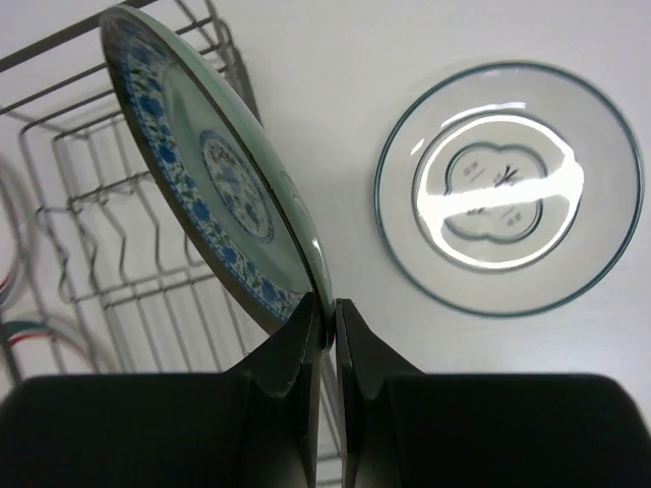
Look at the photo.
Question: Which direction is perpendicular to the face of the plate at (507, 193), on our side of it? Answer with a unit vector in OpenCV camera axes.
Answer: x=-0.21, y=0.08, z=-0.97

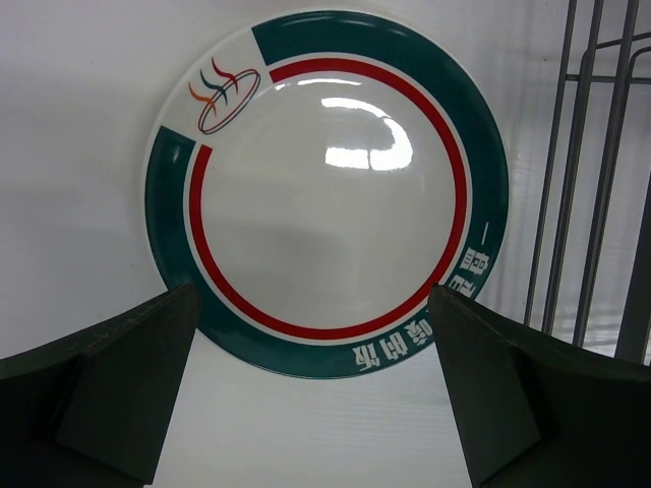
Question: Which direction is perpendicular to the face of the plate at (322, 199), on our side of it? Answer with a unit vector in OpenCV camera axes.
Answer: x=0.15, y=0.22, z=-0.96

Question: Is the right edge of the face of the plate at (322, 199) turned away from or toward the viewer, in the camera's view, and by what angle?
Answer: Away by 8 degrees

